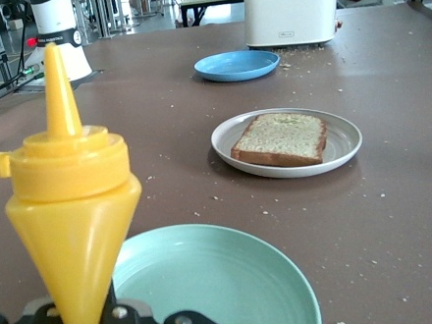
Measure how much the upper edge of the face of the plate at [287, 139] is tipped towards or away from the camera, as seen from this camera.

away by 63°

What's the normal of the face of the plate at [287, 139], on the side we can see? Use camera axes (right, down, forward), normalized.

x=-0.04, y=-0.86, z=-0.50

